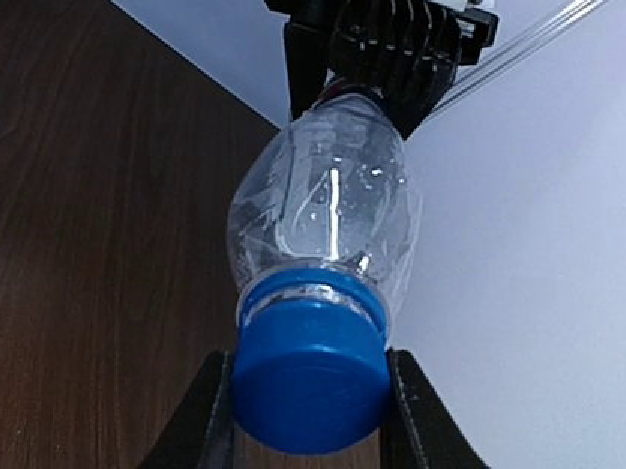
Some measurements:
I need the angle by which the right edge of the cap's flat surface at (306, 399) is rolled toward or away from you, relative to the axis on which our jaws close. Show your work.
Normal (right, down, forward): x=0.00, y=0.41, z=-0.91
Line between the fingertips: x=1.00, y=-0.02, z=0.00
Result: 1 degree toward me
